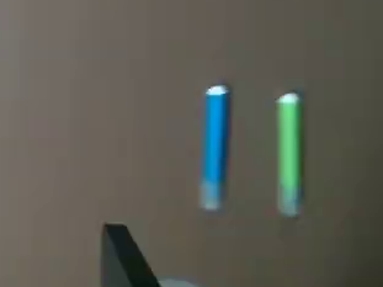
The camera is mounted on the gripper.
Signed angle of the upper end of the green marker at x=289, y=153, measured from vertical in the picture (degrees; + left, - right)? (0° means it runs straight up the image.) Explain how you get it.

Ends: upper x=290, y=93; lower x=289, y=216
Result: -1

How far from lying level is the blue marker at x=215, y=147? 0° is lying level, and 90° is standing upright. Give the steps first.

Ends: upper x=218, y=85; lower x=211, y=210
Axis, lower to upper (right, down, forward): x=0.06, y=-0.90, z=-0.43
Up: x=0.37, y=0.39, z=-0.85
Result: 2 degrees

